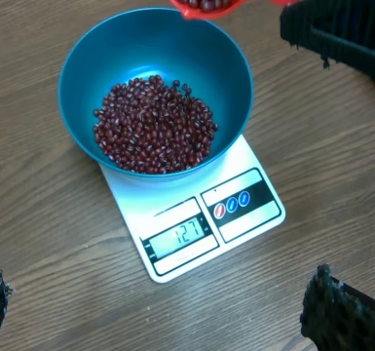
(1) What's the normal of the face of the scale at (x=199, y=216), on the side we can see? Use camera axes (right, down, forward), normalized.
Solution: x=0.12, y=-0.23, z=-0.97
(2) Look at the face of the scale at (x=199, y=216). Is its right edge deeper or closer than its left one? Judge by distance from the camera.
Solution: deeper
